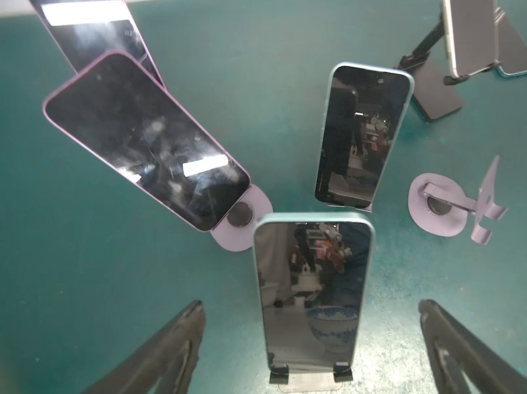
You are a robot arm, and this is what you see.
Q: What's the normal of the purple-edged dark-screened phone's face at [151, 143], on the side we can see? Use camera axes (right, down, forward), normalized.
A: x=0.33, y=0.15, z=-0.93
